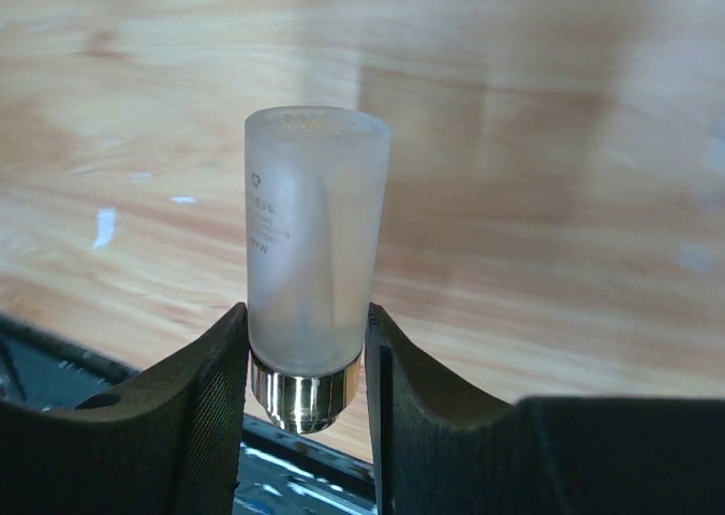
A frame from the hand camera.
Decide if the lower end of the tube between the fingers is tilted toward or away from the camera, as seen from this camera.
Away.
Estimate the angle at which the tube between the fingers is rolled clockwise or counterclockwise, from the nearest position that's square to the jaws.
3° clockwise.
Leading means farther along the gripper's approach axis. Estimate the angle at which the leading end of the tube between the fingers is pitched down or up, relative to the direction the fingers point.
65° up.
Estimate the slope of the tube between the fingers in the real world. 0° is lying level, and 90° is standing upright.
8°.
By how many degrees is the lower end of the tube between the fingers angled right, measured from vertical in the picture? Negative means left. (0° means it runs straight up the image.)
-2
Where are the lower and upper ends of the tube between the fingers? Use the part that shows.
(x=302, y=432) and (x=315, y=107)
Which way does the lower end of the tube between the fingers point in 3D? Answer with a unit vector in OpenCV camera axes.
x=-0.08, y=0.90, z=0.42
